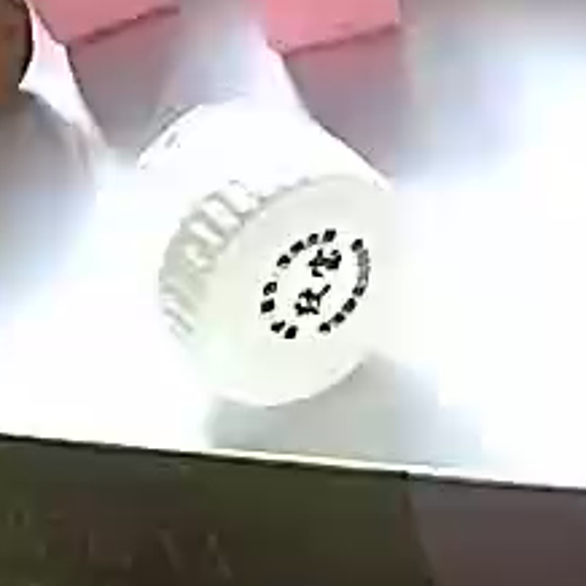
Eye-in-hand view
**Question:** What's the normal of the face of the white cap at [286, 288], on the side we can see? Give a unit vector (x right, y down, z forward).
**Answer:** x=0.48, y=0.47, z=-0.74

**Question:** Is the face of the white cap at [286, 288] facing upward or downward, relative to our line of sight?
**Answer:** Downward.

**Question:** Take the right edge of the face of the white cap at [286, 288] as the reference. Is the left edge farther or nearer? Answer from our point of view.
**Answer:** Nearer.

